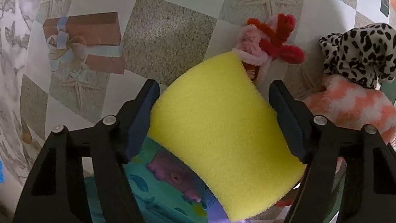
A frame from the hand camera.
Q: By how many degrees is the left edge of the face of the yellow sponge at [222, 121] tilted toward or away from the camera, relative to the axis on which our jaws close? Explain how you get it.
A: Normal (right, down, forward): (-0.01, -0.13, -0.99)
Line between the fingertips: (1.00, 0.02, -0.06)
Result: Toward the camera by 3°.
